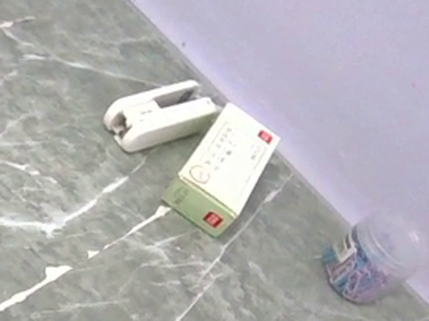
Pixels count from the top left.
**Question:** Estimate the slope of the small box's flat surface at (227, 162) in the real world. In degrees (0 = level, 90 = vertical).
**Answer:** 3 deg

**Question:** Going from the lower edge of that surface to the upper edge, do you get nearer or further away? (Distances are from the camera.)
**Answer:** further away

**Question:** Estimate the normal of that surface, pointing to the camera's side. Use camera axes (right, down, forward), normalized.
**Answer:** [0.49, -0.62, -0.62]

